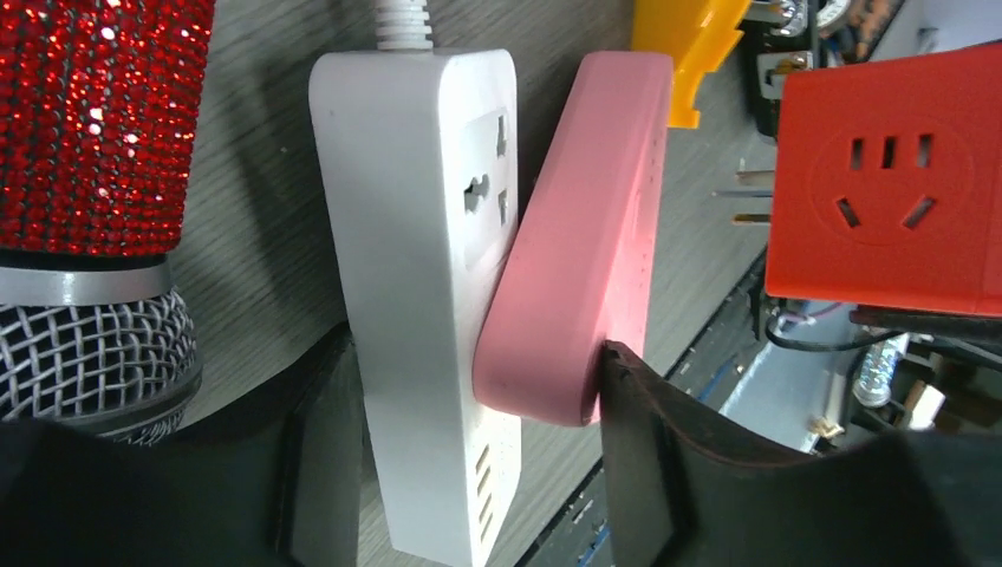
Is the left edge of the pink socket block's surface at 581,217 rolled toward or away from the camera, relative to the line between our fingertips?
Away.
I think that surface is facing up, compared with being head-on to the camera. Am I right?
Yes.
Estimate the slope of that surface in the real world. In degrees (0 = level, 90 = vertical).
70°.
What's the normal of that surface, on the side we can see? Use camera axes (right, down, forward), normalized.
x=-0.15, y=-0.47, z=-0.87
